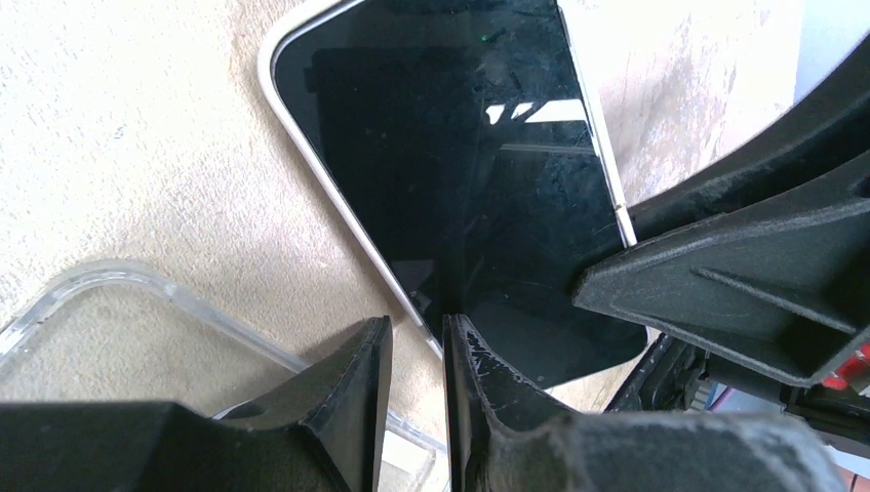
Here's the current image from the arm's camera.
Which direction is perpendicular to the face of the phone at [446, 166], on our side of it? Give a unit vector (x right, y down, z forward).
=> x=0.16, y=0.48, z=-0.86
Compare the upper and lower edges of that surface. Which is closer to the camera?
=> Upper.
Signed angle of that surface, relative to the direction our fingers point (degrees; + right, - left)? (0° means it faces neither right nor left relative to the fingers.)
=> 10
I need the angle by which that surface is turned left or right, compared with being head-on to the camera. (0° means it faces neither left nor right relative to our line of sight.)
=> 11 degrees right.
